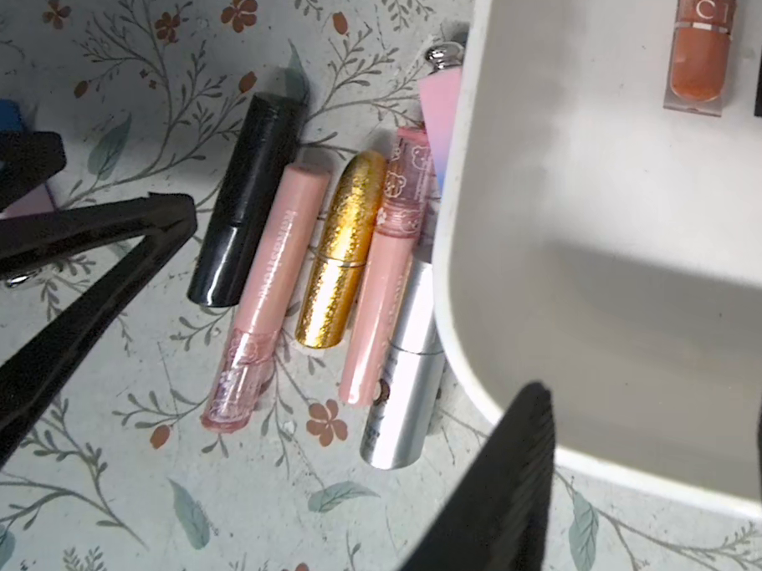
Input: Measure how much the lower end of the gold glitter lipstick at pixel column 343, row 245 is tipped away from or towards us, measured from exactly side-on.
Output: Away from us by 20°
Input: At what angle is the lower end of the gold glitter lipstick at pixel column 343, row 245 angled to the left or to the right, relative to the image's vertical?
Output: To the left by 15°
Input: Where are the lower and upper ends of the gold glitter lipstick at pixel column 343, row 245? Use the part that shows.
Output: column 315, row 348 and column 369, row 150
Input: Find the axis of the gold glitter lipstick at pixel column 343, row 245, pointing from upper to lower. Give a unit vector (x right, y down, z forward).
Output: x=-0.19, y=0.91, z=0.38
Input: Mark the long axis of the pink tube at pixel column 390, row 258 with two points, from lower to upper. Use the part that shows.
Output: column 354, row 405 and column 421, row 130
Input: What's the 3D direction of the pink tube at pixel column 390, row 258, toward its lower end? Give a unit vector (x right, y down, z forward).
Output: x=-0.17, y=0.94, z=0.31
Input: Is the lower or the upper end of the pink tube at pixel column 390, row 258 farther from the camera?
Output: The lower end
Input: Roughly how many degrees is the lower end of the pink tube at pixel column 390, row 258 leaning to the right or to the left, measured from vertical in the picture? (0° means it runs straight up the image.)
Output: To the left by 14°
